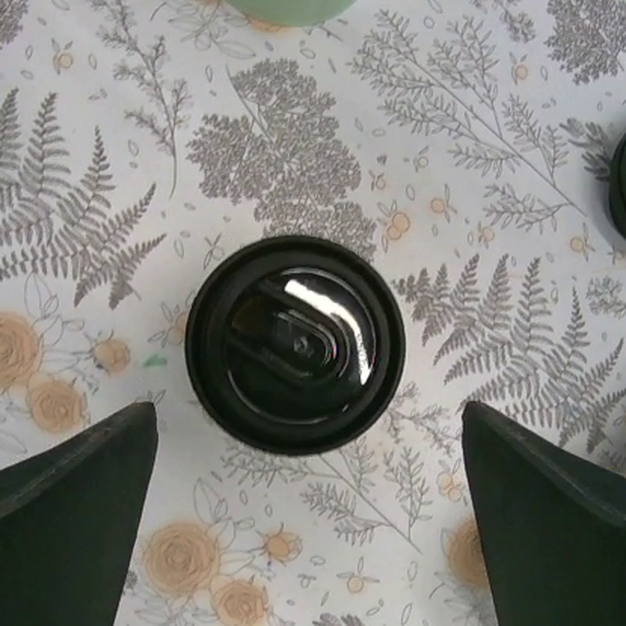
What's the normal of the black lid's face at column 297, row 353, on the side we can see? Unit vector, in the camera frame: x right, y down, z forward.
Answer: x=0.19, y=-0.07, z=-0.98
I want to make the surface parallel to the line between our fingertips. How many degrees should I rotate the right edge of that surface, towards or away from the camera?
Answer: turn it towards the camera by 11°
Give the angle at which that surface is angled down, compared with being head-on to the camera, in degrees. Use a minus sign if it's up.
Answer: 0
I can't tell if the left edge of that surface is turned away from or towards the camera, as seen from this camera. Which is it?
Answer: towards
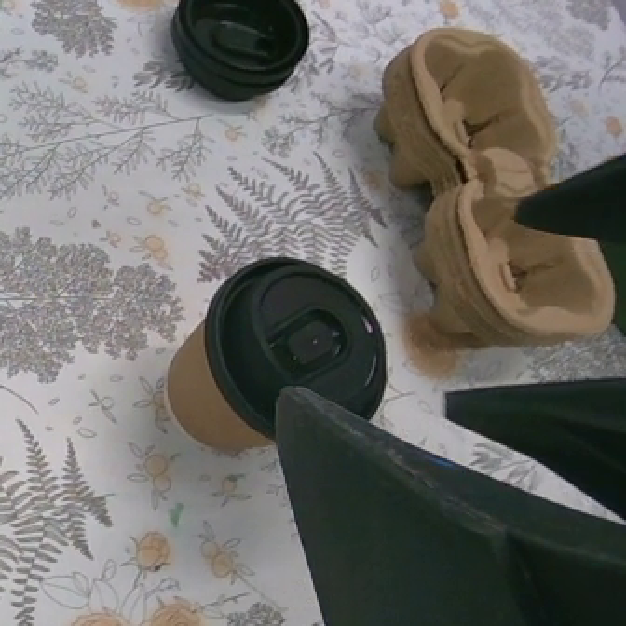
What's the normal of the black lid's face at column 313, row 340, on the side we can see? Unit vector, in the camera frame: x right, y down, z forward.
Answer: x=0.54, y=-0.41, z=-0.73
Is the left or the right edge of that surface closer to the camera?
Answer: left
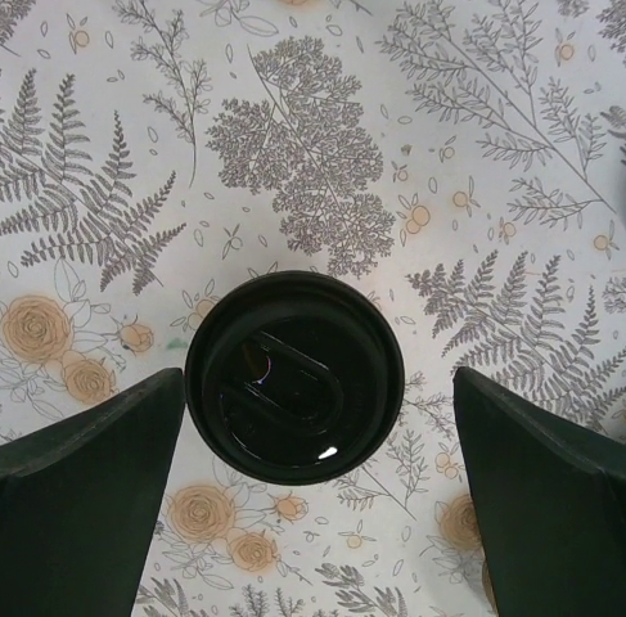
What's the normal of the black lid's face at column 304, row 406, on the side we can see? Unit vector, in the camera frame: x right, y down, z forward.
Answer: x=0.10, y=0.16, z=-0.98
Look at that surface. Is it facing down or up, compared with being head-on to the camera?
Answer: down
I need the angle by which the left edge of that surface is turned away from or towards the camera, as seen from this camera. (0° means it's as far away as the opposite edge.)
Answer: towards by 5°
